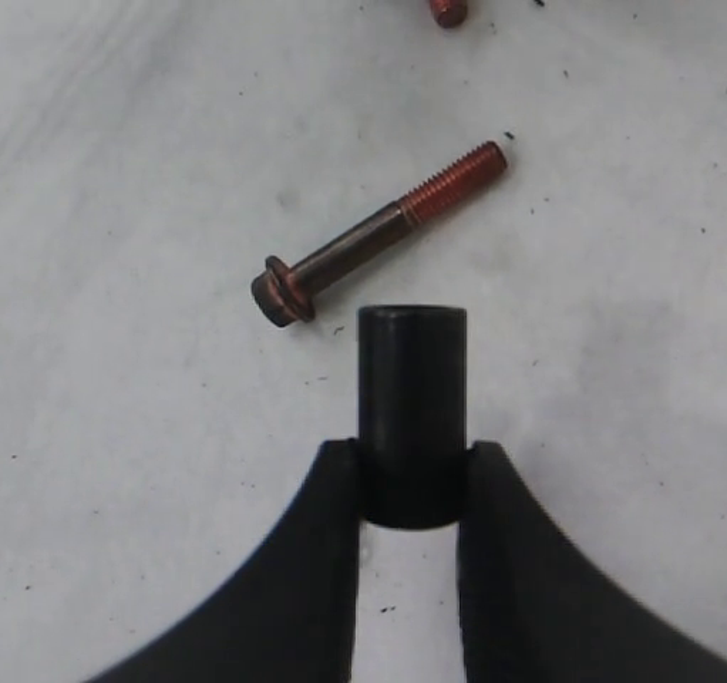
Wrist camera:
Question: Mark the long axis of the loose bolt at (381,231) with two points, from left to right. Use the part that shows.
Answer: (259,307) and (504,154)

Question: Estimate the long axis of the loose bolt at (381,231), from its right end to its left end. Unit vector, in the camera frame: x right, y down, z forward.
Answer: [-0.85, 0.52, 0.12]

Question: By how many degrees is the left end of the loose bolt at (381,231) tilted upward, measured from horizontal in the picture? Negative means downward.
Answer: -32

